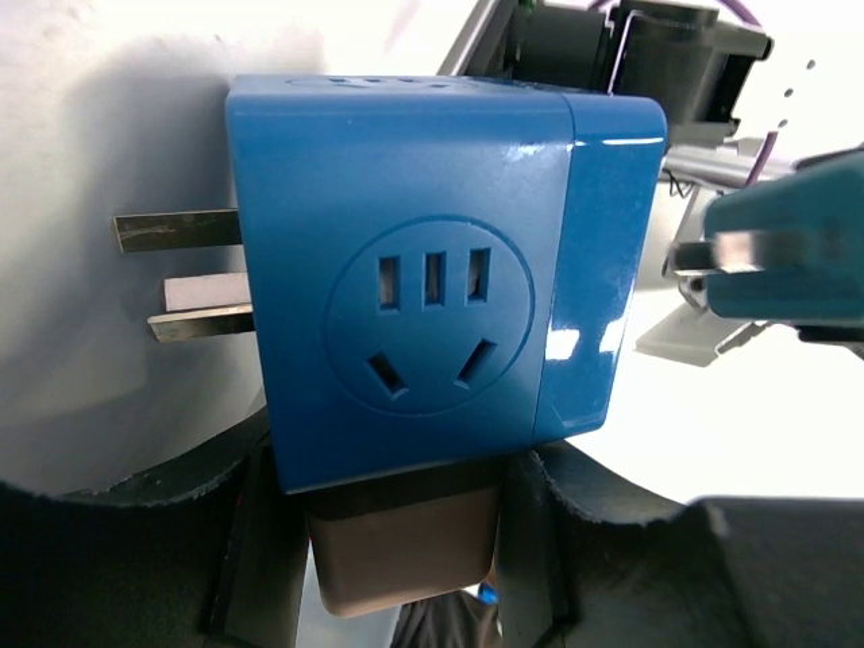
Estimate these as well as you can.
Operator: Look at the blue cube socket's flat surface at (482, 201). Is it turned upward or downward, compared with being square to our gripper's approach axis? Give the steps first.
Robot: Normal (right, down, forward): (0.31, 0.42, -0.85)
Fingers: (0.01, -0.77, 0.64)
Result: upward
